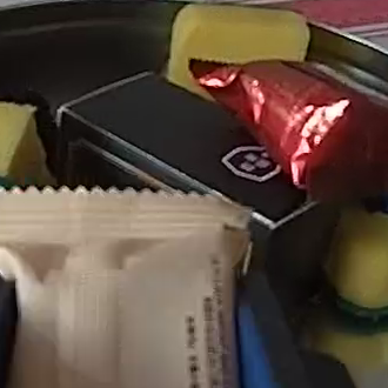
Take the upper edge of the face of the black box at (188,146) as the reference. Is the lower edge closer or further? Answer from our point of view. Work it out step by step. Normal (right, down, forward): (0.10, -0.74, -0.66)
Result: closer
